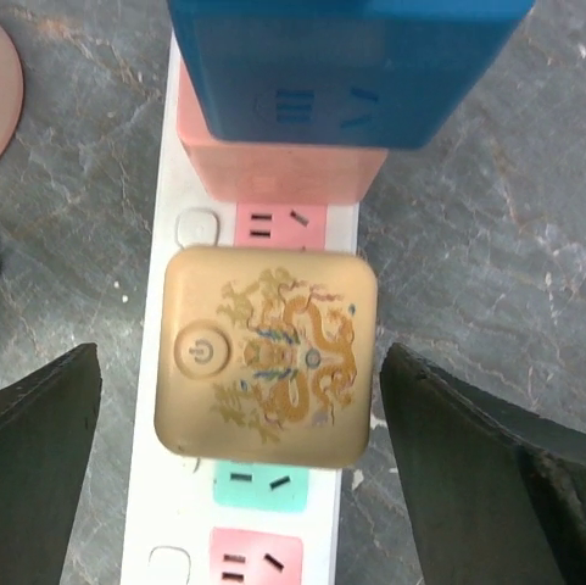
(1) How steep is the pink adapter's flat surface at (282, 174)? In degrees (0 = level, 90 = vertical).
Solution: 89 degrees
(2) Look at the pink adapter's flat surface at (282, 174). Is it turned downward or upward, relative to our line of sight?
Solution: downward
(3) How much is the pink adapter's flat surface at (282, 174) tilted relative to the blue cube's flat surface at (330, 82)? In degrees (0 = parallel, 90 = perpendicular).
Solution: 2 degrees
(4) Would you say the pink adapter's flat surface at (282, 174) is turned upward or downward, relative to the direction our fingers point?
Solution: downward
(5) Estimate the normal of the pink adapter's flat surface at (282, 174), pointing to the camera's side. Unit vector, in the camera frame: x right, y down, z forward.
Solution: [-0.04, 0.99, -0.10]
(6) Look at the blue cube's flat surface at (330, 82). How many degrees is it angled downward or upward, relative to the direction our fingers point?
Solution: downward by 31 degrees
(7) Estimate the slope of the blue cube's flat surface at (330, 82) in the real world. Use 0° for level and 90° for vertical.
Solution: 87 degrees
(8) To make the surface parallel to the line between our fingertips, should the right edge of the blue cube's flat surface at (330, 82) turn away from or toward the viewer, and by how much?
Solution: turn it away from the viewer by 3 degrees
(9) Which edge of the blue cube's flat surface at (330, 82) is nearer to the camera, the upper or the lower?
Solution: the upper edge
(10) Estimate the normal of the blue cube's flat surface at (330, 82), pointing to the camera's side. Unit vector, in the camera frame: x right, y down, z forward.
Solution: [-0.04, 0.99, -0.15]
